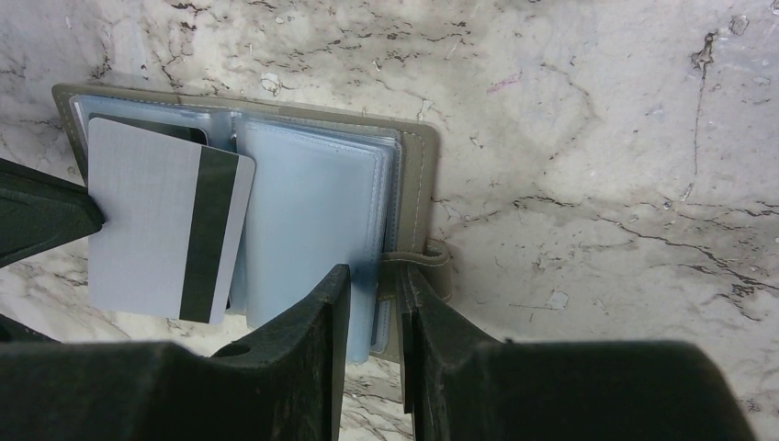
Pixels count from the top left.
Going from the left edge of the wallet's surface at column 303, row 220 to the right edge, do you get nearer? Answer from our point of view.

Yes

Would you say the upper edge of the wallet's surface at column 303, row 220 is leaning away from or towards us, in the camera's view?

Towards us

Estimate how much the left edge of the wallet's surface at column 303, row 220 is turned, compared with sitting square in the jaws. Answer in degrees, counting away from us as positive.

20

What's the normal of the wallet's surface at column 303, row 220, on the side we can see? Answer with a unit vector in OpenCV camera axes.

(-0.33, 0.35, -0.88)

